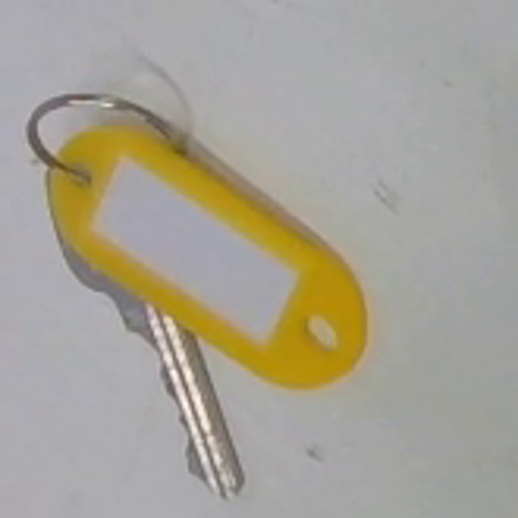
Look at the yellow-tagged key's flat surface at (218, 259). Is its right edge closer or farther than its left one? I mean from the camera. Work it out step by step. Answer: Normal (right, down, forward): (-0.66, 0.26, -0.71)
Result: Closer.
